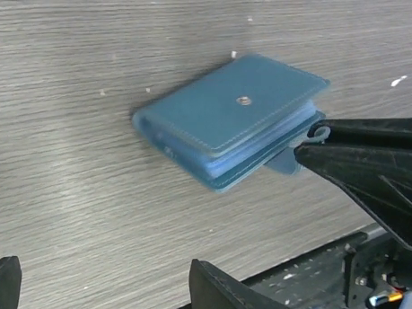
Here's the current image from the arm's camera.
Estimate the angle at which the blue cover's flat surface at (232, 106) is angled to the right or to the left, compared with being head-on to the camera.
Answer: 0 degrees
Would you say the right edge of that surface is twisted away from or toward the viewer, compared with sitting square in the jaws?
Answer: toward the viewer
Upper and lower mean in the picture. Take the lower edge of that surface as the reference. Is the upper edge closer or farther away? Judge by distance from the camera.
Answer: farther away
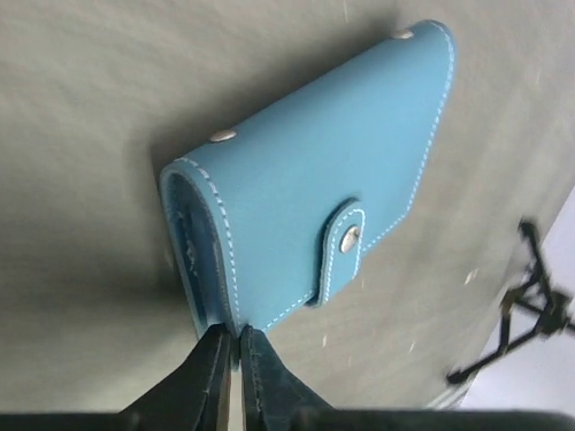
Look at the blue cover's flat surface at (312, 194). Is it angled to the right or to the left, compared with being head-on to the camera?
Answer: to the right
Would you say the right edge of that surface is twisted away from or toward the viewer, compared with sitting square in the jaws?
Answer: away from the viewer
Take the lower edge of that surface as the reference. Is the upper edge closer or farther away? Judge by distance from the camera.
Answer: closer
